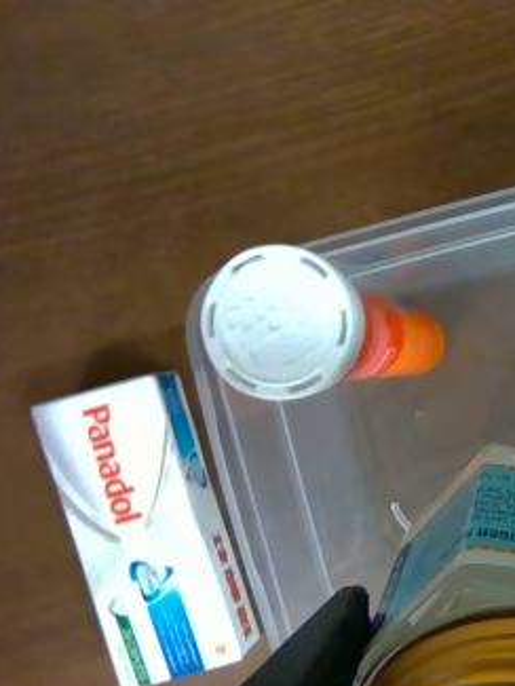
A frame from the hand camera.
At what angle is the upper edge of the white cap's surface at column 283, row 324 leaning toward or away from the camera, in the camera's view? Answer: 3 deg away
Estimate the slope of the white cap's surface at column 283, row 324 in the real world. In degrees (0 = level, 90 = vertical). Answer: 1 deg
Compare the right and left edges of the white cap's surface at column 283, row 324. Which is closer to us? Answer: right
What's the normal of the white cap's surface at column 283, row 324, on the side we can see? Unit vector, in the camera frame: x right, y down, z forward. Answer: (-0.38, -0.02, -0.92)
